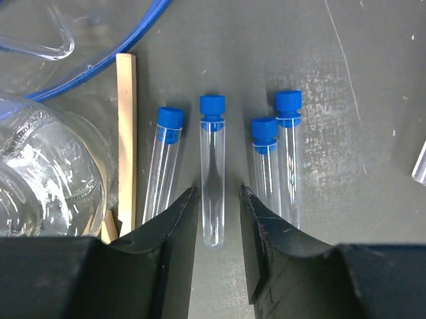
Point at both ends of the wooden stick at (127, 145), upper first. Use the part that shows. (128, 53) and (127, 235)
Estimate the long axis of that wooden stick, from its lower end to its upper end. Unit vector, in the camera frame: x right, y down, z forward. (0.10, -0.95, -0.30)
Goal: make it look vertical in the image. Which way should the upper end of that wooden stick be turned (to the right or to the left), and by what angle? 0°.
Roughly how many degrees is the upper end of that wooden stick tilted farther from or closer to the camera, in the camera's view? Closer by 17°.
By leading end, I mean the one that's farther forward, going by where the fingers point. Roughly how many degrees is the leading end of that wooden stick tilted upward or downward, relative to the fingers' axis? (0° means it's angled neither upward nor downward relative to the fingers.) Up by 57°.
